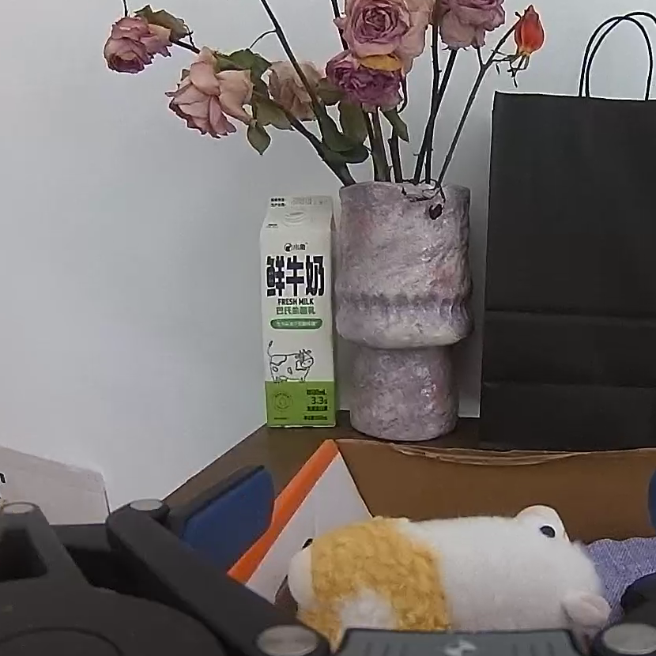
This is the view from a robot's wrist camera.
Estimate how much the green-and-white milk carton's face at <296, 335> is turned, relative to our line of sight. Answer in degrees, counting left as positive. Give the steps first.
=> Normal (right, down, forward): (-0.11, 0.14, -0.98)
Result: 10
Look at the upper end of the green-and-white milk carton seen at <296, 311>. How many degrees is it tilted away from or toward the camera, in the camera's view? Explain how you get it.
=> Ends: upper <295, 194>; lower <301, 427>
Axis, lower to upper (right, down, forward): (-0.02, -0.99, -0.13)
Result: 6° toward
